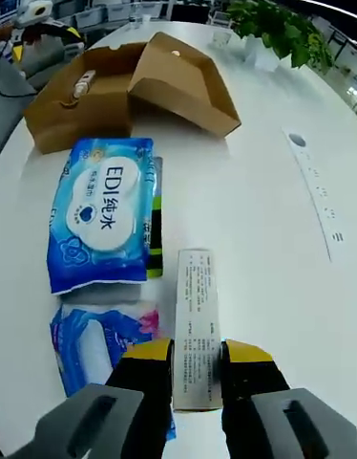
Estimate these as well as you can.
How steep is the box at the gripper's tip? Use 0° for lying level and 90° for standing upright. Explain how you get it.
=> Ends: lower (198, 411); upper (195, 249)
Axis, upper to lower (right, down, forward): (-0.05, 0.64, -0.77)
Up: (0.09, -0.39, -0.91)
Result: 27 deg.
